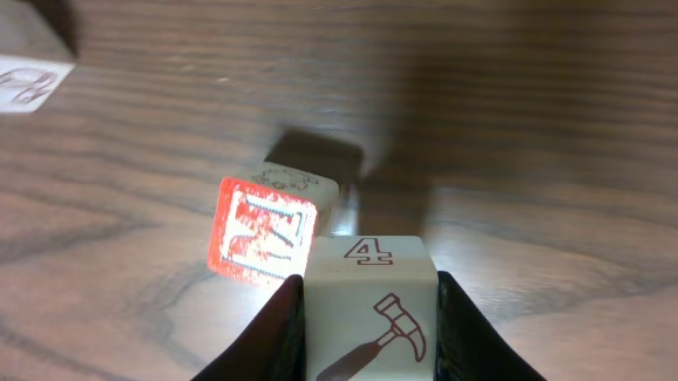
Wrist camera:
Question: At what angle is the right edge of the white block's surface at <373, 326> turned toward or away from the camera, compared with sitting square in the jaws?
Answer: 0°

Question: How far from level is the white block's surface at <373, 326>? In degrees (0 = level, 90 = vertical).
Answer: 8°

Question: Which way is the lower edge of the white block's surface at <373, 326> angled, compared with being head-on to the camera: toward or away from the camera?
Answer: away

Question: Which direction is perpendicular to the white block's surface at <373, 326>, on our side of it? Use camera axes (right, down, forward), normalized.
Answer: x=-0.08, y=0.15, z=-0.99

